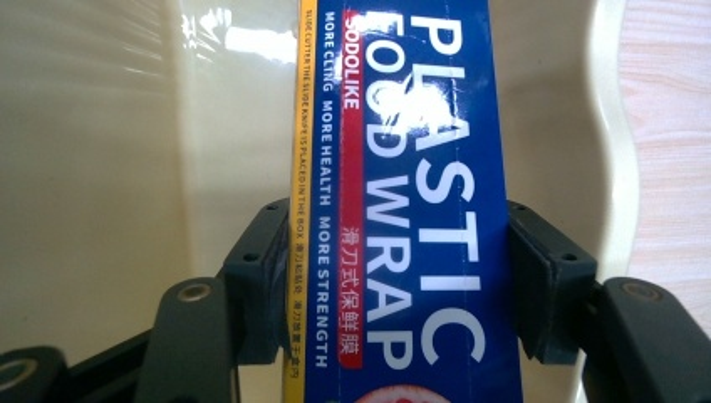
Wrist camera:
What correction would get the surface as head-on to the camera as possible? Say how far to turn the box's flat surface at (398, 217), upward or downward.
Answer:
Turn it down by 8 degrees.
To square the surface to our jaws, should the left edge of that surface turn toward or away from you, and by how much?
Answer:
Turn it away from me by 4 degrees.
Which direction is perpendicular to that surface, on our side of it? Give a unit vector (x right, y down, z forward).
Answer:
(0.07, -0.19, -0.98)
